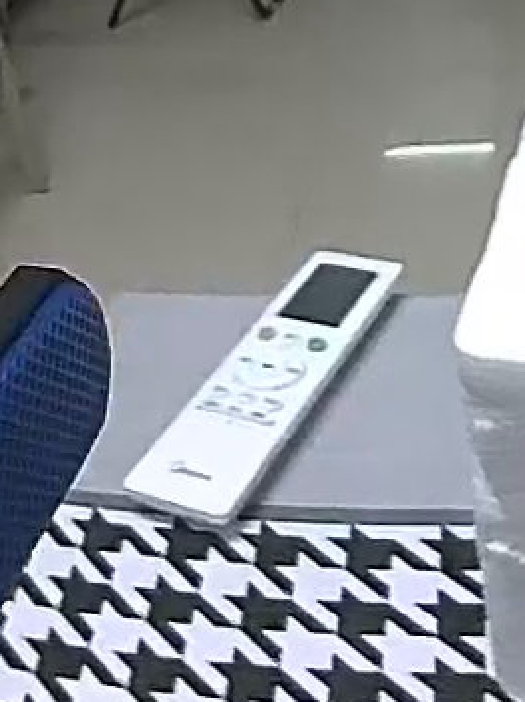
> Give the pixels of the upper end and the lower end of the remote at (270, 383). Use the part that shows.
(377, 245) and (165, 520)
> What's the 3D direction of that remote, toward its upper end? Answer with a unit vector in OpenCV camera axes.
(0.47, -0.58, 0.67)
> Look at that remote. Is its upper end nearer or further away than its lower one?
Further away
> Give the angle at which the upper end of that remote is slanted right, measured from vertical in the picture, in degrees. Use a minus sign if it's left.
38
